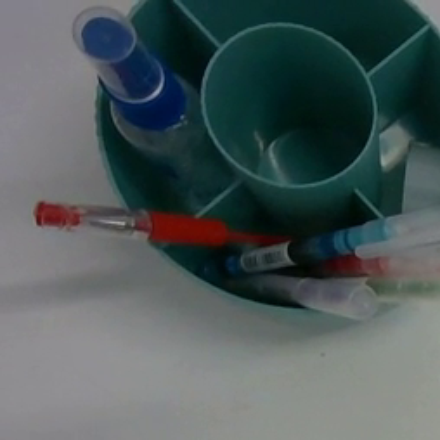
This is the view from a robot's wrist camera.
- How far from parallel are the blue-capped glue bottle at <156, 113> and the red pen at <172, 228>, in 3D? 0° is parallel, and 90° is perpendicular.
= 42°
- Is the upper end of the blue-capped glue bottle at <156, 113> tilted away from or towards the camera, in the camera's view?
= towards the camera
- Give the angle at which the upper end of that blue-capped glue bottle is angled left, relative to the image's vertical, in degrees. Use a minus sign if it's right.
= 35
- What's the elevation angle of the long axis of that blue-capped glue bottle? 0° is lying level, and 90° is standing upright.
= 77°
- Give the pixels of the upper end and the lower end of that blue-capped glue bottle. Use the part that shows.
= <85, 10> and <216, 199>
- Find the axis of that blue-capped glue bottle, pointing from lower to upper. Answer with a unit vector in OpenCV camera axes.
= [-0.29, -0.45, -0.85]
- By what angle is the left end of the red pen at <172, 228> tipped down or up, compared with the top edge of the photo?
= 8° up
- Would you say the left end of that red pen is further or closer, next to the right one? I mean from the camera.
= closer
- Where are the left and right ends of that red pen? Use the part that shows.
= <35, 209> and <288, 244>
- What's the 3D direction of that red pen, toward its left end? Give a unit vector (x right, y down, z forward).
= [-0.83, -0.09, -0.55]
